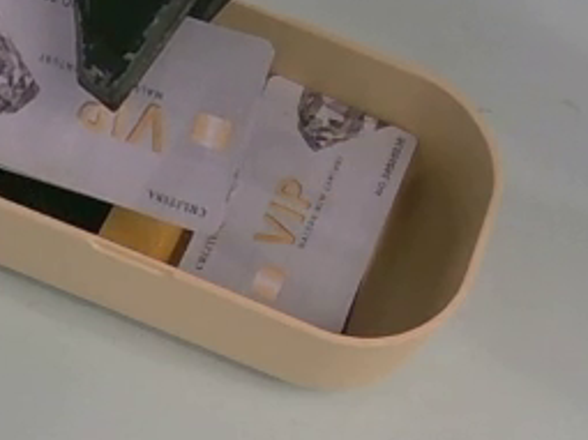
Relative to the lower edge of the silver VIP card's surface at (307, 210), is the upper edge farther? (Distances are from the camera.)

yes

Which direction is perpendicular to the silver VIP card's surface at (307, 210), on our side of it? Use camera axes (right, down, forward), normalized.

[0.21, -0.51, -0.83]

